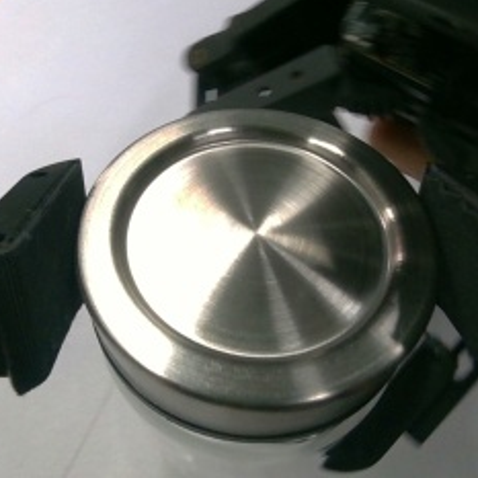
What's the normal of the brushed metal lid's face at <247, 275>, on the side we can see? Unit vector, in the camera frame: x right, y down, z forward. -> x=0.05, y=-0.47, z=-0.88
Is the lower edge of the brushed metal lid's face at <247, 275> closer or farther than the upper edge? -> Closer
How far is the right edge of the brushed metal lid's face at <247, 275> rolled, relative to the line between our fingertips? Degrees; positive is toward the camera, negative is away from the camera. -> -1
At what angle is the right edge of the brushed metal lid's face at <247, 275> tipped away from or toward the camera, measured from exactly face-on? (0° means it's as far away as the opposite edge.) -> Away by 4°
